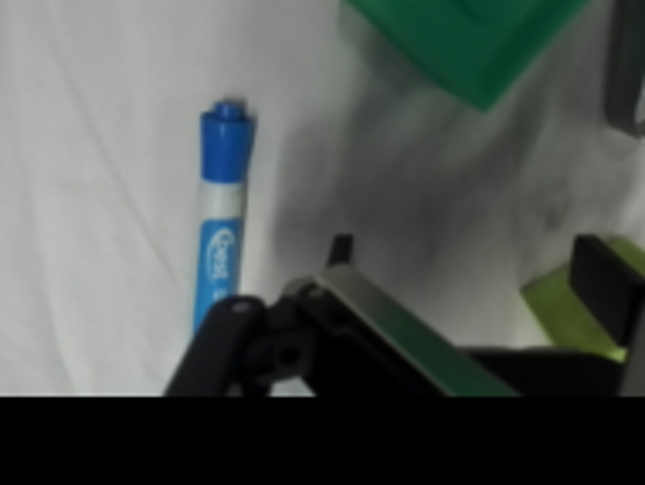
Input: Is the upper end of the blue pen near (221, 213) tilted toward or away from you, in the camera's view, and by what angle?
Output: 23° toward me
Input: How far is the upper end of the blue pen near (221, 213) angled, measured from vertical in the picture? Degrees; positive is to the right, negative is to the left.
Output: 4
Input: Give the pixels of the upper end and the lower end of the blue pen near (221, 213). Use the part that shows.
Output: (228, 102) and (214, 329)
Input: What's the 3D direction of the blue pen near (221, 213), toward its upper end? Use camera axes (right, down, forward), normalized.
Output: (0.12, -0.90, -0.41)
